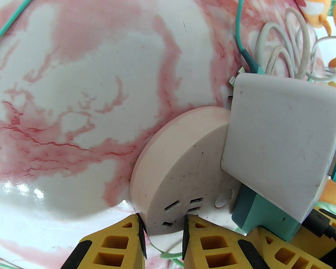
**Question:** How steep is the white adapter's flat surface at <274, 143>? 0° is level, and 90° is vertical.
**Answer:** 89 degrees

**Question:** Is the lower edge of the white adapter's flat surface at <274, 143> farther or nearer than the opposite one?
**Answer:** Farther

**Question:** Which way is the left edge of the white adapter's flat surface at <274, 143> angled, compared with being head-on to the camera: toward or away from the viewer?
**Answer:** Away

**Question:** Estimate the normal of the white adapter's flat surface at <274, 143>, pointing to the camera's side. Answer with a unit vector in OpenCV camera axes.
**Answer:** [-0.86, 0.10, -0.50]

